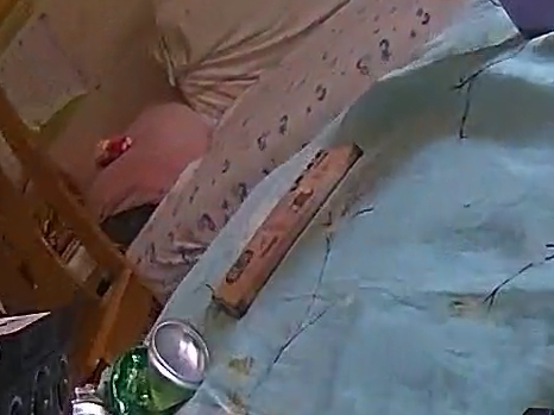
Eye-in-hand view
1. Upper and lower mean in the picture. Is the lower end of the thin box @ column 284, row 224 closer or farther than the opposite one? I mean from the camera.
closer
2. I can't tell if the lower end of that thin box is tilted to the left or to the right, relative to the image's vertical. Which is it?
left
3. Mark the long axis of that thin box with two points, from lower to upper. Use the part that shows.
column 222, row 310 and column 352, row 141
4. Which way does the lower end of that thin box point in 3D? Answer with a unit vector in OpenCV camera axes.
[-0.65, 0.74, -0.19]
